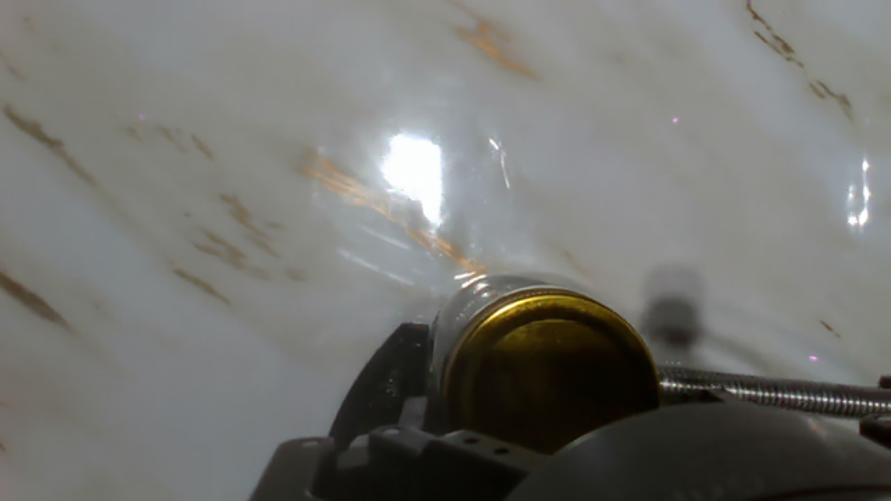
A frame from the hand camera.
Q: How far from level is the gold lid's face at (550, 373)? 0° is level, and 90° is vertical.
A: 0°
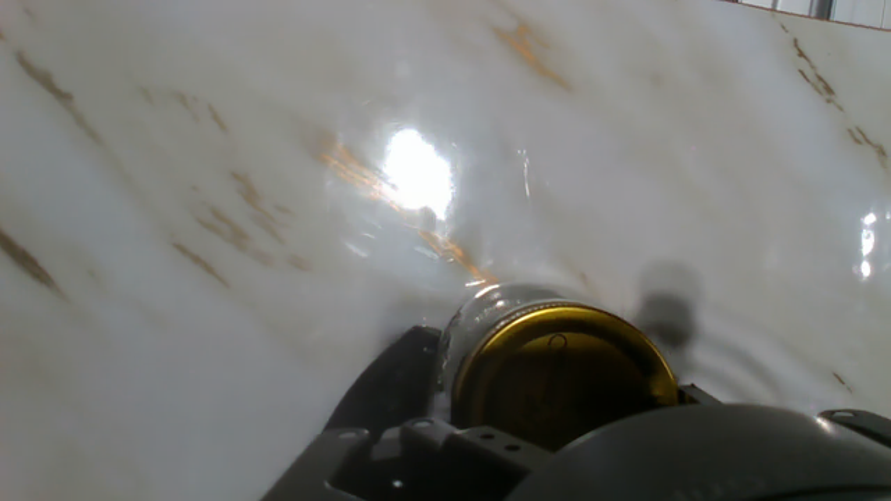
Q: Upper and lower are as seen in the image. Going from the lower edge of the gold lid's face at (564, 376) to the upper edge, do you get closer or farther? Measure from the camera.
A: closer
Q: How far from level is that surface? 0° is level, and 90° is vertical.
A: 6°
